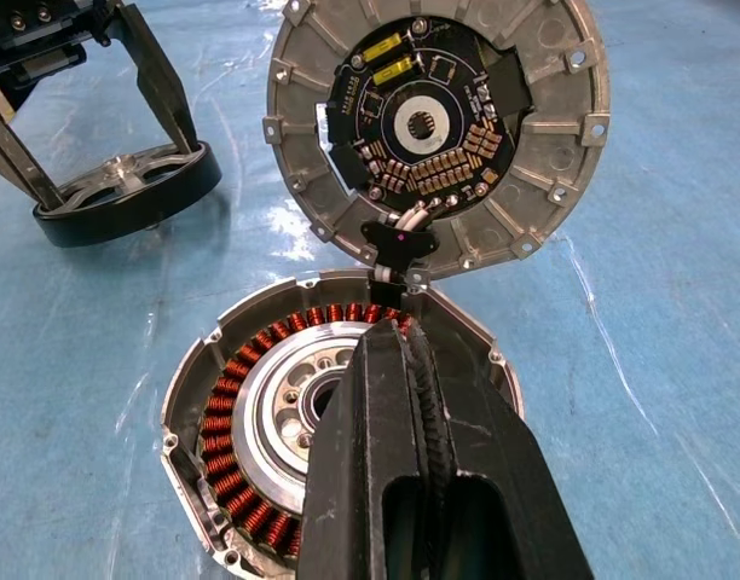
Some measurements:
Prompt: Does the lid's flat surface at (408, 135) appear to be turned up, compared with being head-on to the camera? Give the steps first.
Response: Normal (right, down, forward): [-0.35, 0.53, -0.77]
Result: No.

